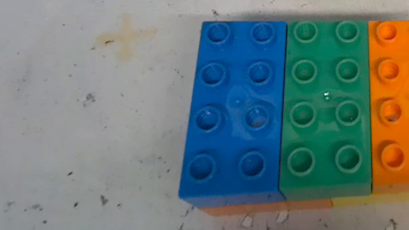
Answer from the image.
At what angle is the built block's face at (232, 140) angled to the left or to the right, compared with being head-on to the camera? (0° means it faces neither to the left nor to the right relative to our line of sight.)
16° left
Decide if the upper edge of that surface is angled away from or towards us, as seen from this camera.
away
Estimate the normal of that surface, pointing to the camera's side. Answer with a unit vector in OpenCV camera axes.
[-0.31, -0.33, -0.89]
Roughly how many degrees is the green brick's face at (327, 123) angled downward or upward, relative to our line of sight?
18° up
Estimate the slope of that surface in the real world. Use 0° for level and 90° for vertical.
1°
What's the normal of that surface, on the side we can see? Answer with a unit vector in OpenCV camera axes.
[-0.32, -0.34, -0.88]
